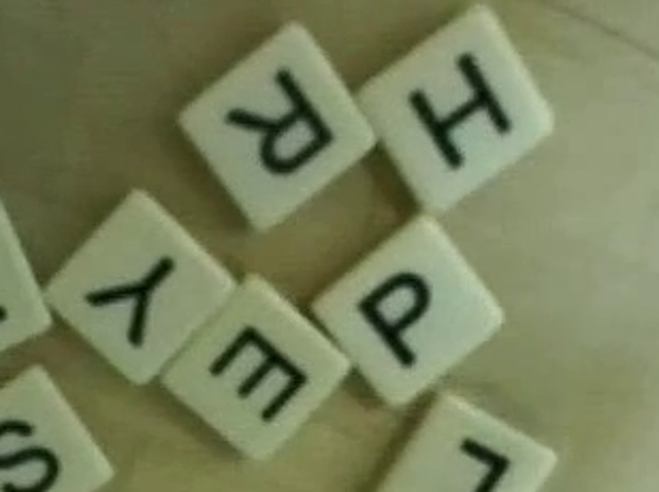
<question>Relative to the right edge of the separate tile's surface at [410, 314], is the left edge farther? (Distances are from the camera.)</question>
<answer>No.</answer>
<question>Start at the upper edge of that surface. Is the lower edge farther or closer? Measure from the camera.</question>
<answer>Farther.</answer>
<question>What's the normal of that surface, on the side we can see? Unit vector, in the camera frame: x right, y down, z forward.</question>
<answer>(0.25, 0.13, -0.96)</answer>
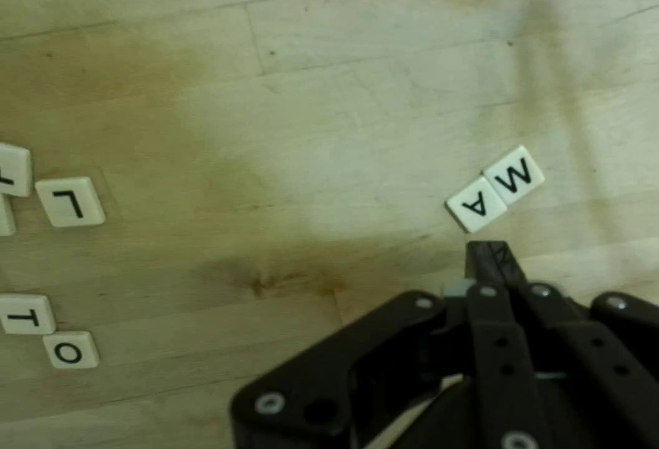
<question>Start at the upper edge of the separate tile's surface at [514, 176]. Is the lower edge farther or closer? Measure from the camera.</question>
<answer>Farther.</answer>
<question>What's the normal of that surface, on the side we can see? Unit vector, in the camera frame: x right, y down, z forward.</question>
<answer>(-0.02, 0.42, -0.91)</answer>
